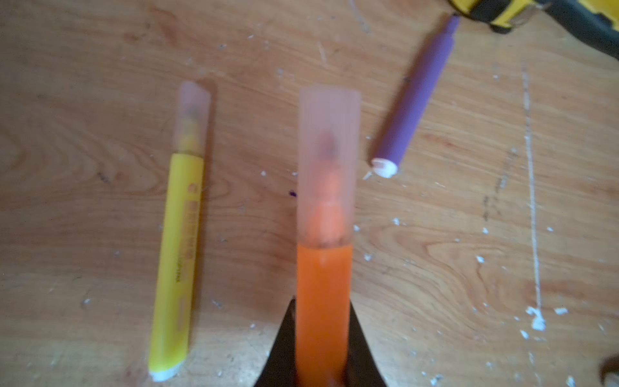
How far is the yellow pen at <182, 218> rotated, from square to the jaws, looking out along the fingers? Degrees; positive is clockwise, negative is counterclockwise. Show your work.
Ends: upper <196, 84>; lower <164, 380>
Axis, lower to upper (right, down, forward): [0.04, -0.99, 0.10]
Fingers: [0.01, -0.48, 0.88]
Result: 3
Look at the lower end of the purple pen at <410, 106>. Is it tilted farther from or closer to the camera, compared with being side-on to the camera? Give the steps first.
Ends: lower <377, 174>; upper <453, 14>
Axis, upper to lower (right, down, forward): [-0.49, 0.86, -0.16]
Result: closer to the camera
